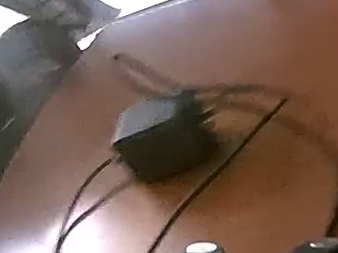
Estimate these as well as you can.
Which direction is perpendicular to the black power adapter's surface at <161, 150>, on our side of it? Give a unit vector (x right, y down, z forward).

x=-0.28, y=0.52, z=-0.81

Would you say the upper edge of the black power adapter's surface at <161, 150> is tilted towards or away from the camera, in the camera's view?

Towards the camera

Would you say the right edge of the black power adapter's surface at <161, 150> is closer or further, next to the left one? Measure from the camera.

Closer

